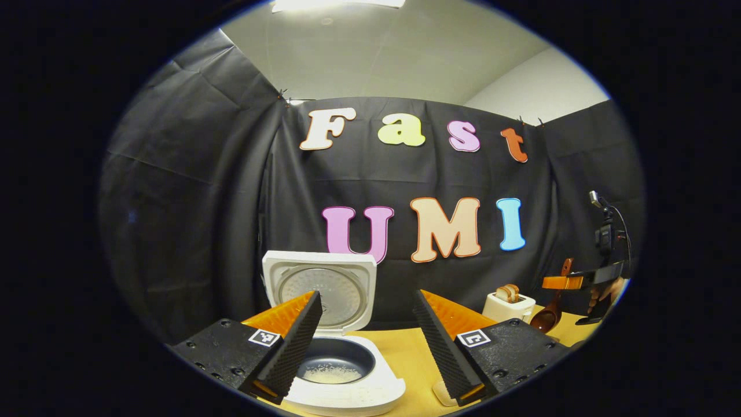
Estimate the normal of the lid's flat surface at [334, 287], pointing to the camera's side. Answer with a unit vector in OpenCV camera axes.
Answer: x=0.17, y=0.12, z=-0.98
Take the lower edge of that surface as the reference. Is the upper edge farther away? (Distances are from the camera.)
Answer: no
